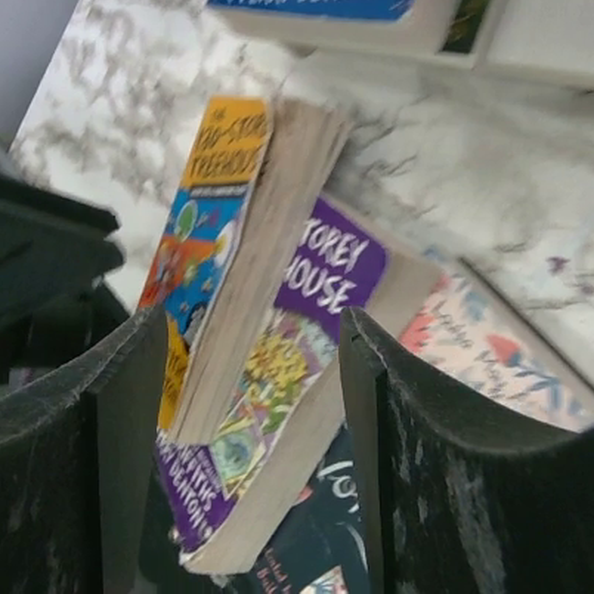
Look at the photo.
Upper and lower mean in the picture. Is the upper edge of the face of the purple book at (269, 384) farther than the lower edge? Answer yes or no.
yes
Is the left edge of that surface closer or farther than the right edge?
farther
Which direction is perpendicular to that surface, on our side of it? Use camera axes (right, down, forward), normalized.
(-0.74, -0.27, -0.61)
